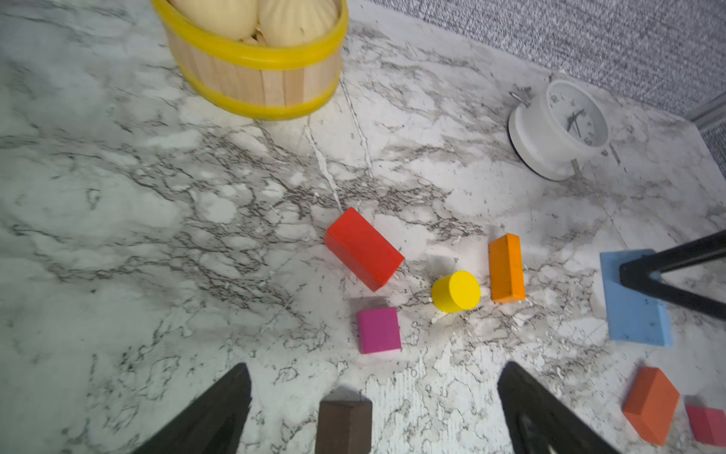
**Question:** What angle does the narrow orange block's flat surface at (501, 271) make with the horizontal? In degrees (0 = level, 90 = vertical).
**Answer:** 90°

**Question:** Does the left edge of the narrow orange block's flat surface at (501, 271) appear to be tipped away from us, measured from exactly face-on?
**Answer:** Yep

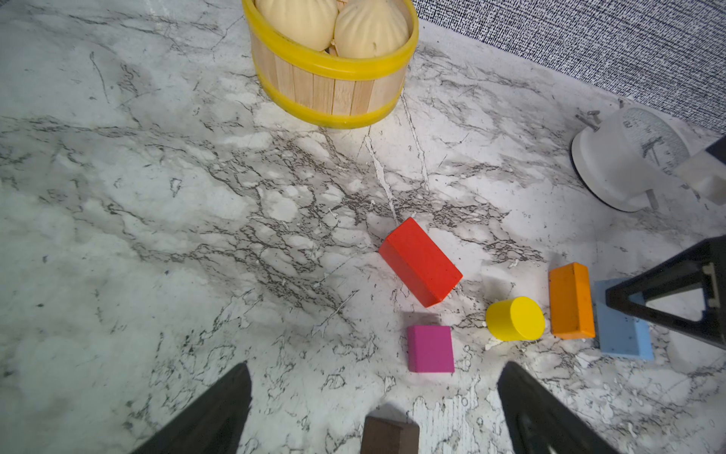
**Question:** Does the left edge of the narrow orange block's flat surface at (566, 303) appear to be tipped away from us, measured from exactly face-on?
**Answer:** Yep

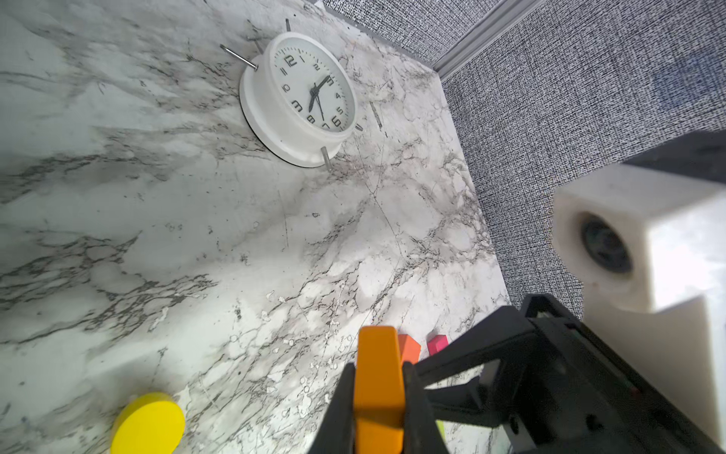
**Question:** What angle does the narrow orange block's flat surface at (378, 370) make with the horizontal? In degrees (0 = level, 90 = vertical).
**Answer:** 55°

